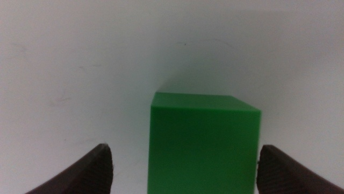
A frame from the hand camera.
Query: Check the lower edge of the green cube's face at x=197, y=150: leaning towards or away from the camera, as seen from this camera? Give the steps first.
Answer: Normal (right, down, forward): [0.06, 0.12, -0.99]
Result: away
